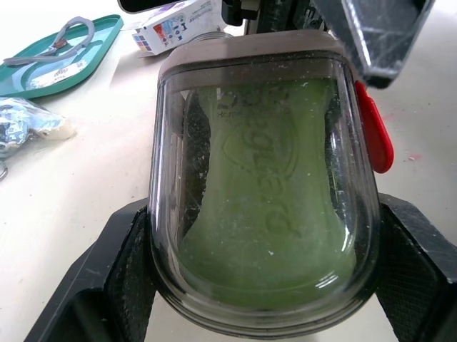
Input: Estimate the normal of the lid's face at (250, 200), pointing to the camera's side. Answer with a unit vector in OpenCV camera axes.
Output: (-0.17, -0.22, -0.96)
